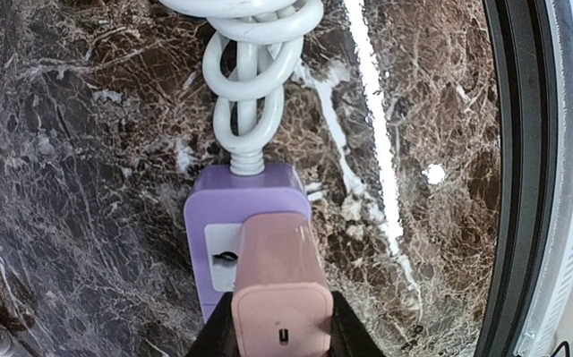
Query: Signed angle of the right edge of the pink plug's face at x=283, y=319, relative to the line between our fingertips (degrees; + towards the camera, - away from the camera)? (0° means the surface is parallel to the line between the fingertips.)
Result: -3
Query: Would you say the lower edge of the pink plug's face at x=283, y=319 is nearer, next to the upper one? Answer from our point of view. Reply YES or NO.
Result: NO
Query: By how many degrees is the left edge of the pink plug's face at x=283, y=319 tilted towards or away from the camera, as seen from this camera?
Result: 4° towards
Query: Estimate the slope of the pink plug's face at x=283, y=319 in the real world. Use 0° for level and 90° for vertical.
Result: 3°
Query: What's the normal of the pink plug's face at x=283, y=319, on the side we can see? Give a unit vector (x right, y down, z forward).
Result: (0.06, 0.28, -0.96)
